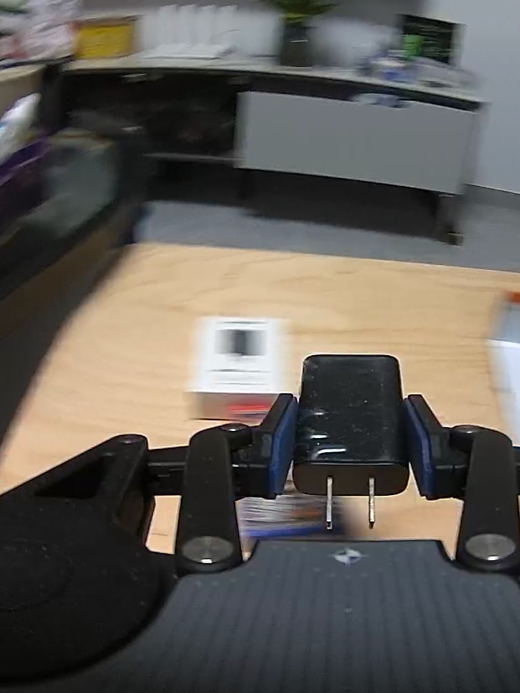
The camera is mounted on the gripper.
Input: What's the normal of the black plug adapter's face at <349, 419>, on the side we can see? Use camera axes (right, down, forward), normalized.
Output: (-0.16, -0.70, -0.69)
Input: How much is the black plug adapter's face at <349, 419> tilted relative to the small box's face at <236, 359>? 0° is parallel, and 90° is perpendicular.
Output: 12 degrees.
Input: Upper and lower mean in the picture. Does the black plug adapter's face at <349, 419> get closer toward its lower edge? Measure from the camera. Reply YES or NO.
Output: YES
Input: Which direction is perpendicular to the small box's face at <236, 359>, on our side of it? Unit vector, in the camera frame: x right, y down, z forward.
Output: (0.03, -0.76, -0.64)
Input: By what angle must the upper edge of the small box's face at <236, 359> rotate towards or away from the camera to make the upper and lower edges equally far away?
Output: Turn it towards the camera by 48 degrees.
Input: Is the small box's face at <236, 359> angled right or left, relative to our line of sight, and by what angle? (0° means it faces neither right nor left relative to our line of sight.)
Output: 0 degrees.
